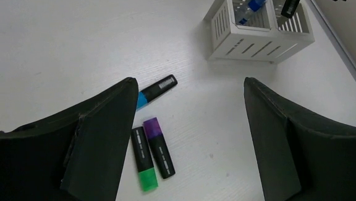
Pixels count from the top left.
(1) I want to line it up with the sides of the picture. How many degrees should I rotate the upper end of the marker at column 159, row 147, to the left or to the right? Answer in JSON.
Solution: {"turn": "right", "degrees": 19}
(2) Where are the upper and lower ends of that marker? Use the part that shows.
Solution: column 149, row 119 and column 169, row 176
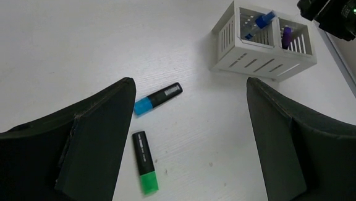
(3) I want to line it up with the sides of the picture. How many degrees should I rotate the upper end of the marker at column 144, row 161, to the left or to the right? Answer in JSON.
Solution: {"turn": "right", "degrees": 12}
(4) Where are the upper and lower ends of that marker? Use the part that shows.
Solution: column 138, row 132 and column 151, row 193
